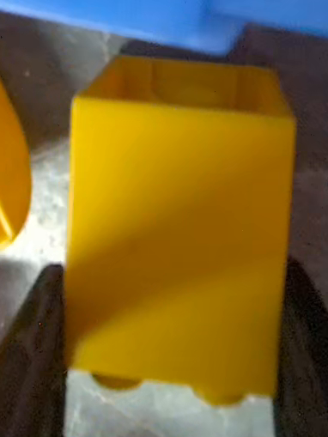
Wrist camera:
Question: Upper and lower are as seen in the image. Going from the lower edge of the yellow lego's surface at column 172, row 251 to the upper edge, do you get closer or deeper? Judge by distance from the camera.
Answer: closer

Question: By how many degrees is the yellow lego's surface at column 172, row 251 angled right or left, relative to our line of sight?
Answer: 5 degrees left

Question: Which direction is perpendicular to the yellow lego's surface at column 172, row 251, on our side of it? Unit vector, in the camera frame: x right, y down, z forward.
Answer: (-0.09, 0.44, -0.89)

